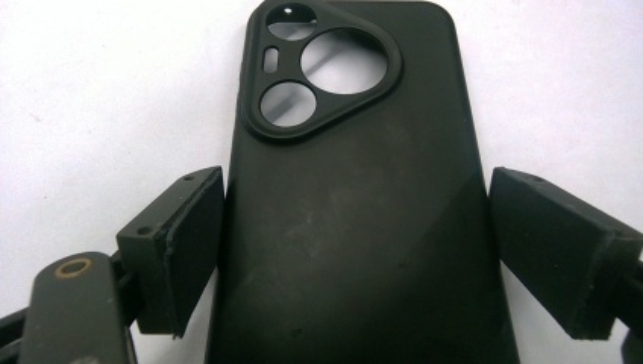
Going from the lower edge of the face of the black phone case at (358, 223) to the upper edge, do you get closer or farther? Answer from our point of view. Farther
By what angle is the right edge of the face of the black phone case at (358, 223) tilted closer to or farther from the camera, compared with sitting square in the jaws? 1° closer
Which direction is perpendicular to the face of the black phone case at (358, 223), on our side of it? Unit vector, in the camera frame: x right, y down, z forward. (-0.02, -0.34, -0.94)
